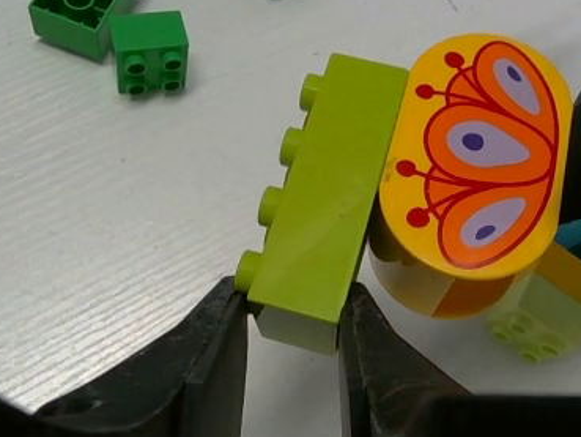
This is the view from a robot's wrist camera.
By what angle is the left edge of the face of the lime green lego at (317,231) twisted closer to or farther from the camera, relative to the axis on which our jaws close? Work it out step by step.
Normal (right, down, forward): [-0.14, -0.32, -0.94]
Line between the fingertips: [1.00, 0.00, -0.05]
Result: Farther by 5 degrees
